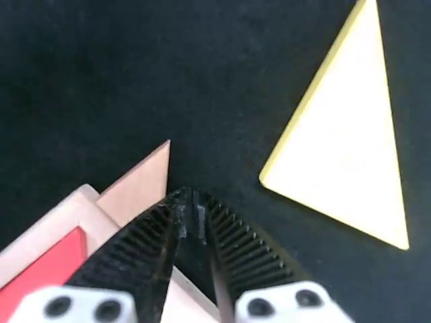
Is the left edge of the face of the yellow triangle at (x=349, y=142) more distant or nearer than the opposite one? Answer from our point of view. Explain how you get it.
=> Normal (right, down, forward): (0.09, 0.30, -0.95)
Result: Nearer
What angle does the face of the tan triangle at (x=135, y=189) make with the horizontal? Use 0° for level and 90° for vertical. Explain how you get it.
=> Normal (right, down, forward): (0.15, 0.32, -0.93)
Up: (0.10, 0.30, -0.95)
Result: 3 degrees
